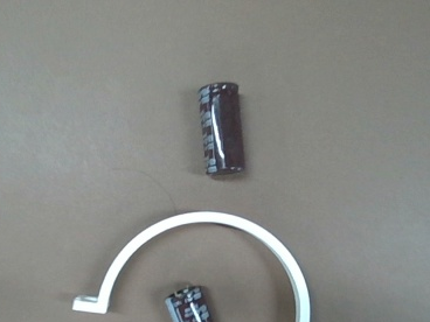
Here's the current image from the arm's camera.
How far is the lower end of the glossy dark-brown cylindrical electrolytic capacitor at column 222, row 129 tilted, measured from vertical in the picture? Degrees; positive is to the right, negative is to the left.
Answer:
6
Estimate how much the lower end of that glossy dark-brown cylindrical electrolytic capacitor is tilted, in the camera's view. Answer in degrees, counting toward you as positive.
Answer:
11
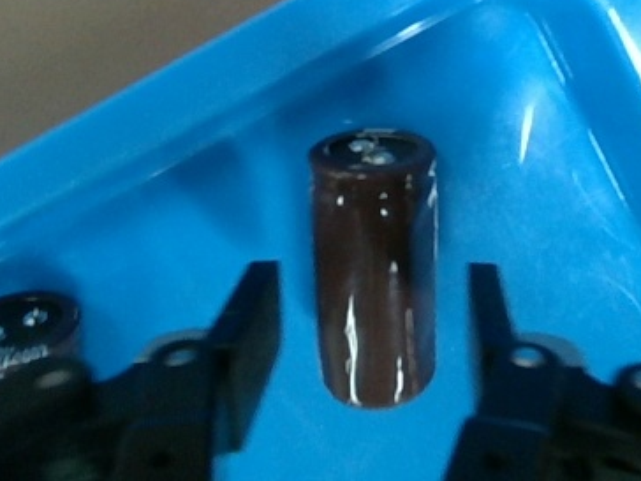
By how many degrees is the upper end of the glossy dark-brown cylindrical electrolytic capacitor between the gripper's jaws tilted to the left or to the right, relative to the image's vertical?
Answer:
2° left
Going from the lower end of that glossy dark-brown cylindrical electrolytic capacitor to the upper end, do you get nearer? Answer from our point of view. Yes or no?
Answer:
Yes
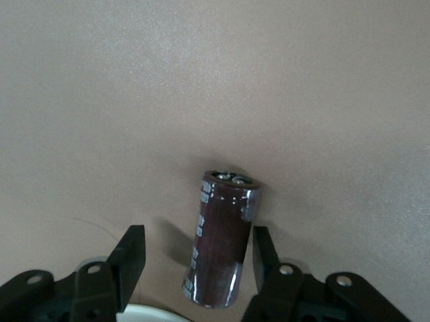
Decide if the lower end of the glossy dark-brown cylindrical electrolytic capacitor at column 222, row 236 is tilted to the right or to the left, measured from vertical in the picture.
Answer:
Left
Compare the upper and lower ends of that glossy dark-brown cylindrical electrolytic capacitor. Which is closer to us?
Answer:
Upper
